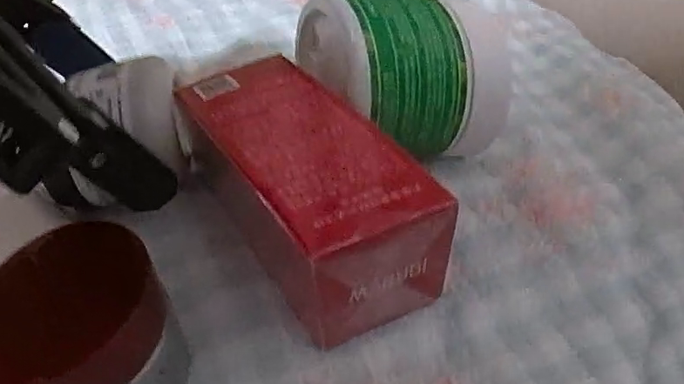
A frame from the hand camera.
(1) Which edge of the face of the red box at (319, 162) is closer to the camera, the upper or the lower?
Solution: lower
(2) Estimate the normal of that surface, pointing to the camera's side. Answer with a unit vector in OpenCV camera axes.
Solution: (-0.03, -0.72, -0.69)
